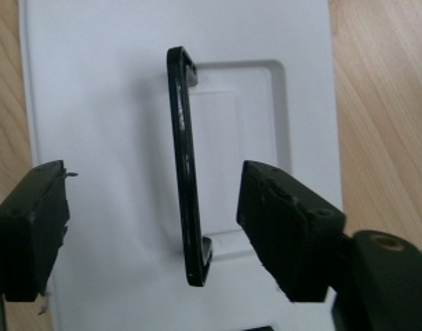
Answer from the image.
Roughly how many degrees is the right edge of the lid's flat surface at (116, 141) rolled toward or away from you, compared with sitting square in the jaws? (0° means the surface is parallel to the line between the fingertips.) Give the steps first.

Normal (right, down, forward): [0.41, 0.06, -0.91]
Line between the fingertips: [0.96, 0.01, 0.27]
Result: 8° away

